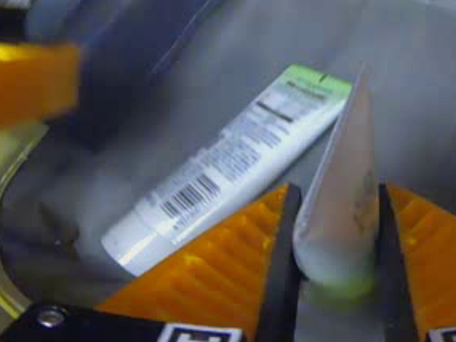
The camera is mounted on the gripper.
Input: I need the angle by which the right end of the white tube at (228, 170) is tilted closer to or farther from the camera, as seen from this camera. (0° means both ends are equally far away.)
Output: Closer by 6 degrees.
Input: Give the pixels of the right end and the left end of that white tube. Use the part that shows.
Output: (337, 75) and (116, 260)
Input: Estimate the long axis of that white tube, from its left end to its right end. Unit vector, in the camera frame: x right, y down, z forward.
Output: x=0.71, y=-0.70, z=-0.10
